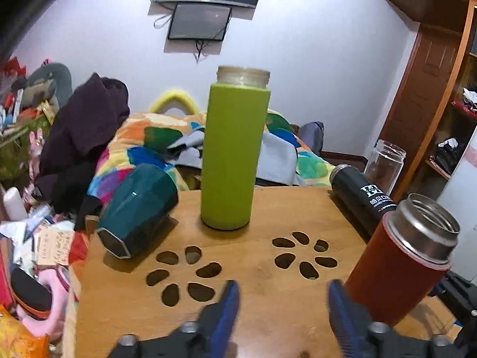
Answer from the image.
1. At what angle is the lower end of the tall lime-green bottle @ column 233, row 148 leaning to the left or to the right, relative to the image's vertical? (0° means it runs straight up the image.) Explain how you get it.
Ends: lower column 226, row 230; upper column 246, row 68
Result: left by 7 degrees
